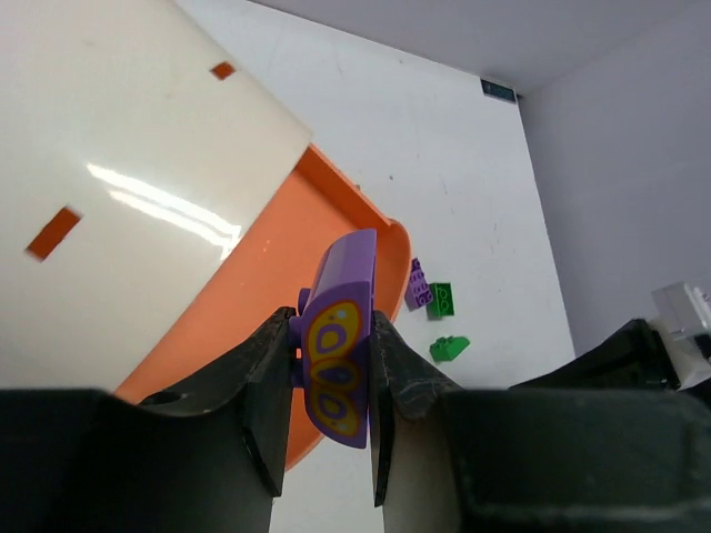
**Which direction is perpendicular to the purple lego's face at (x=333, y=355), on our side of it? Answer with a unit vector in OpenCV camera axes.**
(-0.12, 0.27, -0.95)

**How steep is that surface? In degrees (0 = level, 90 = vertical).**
51°

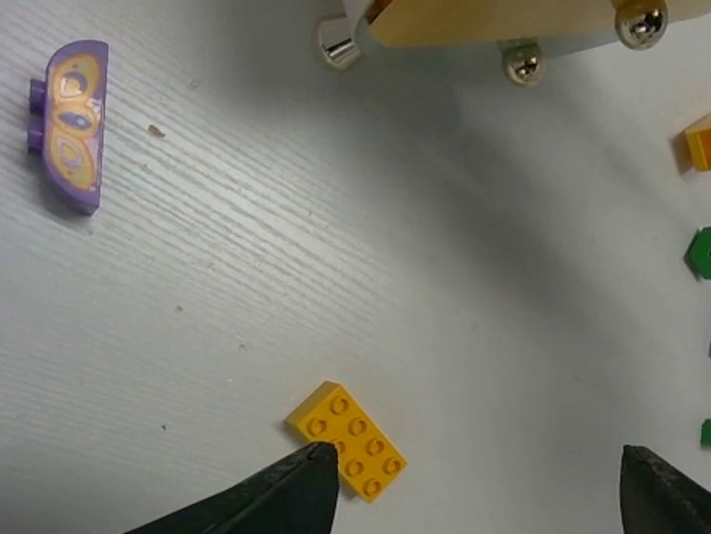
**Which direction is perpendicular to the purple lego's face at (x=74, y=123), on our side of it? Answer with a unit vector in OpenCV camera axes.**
(0.42, -0.04, -0.91)

